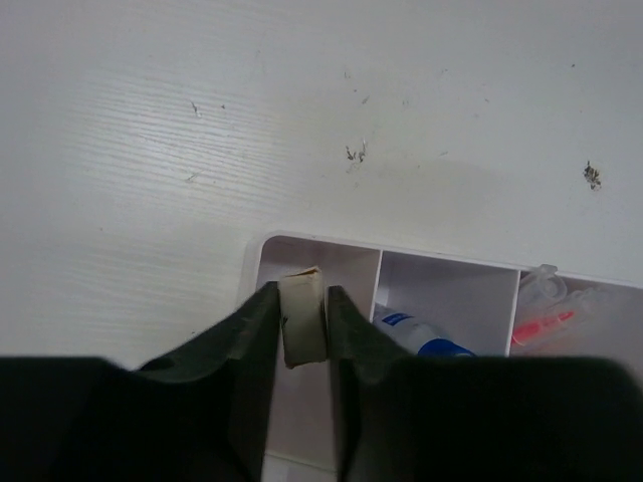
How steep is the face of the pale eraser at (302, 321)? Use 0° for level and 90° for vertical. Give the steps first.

Normal (right, down, forward): [0.08, -0.14, -0.99]
Up: [0.27, 0.00, -0.96]
Result: 14°.

